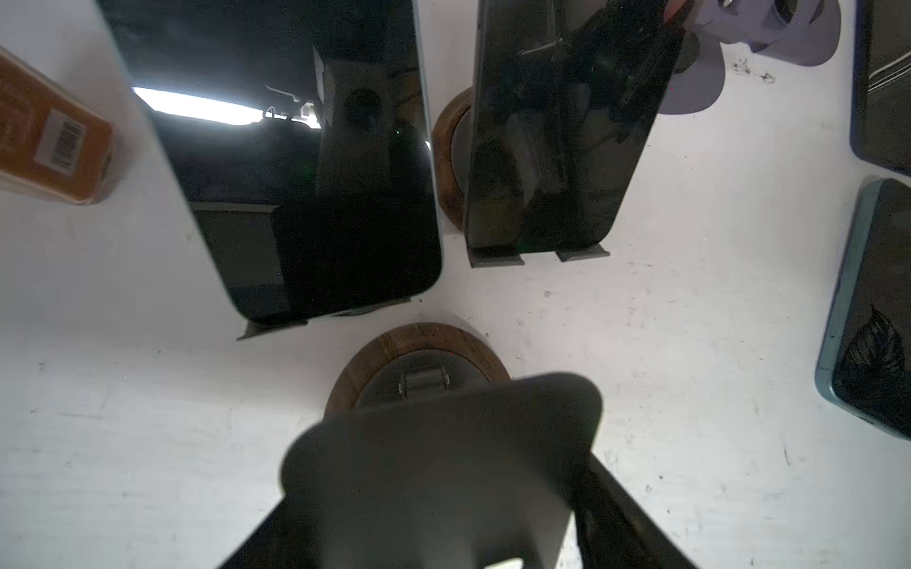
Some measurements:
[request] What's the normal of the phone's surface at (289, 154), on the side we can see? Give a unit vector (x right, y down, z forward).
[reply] x=0.25, y=0.44, z=-0.86
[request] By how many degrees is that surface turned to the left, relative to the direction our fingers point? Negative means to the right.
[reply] -14
